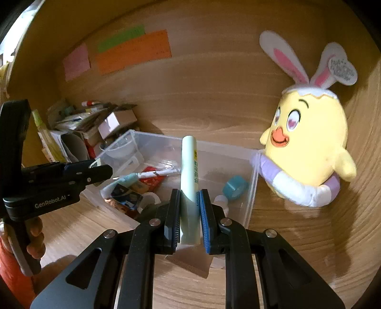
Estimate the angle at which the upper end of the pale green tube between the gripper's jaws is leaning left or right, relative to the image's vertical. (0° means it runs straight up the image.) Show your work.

Ends: upper <189, 135>; lower <189, 244>
Result: 0°

